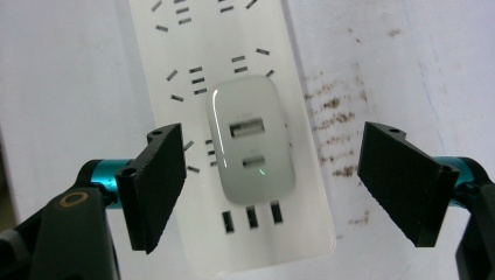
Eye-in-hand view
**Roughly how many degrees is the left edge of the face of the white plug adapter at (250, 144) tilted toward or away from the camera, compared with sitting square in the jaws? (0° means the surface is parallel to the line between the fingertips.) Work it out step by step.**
Normal (right, down, forward): (-0.09, 0.00, -1.00)
Line between the fingertips: (1.00, 0.01, 0.01)
Result: 6 degrees away

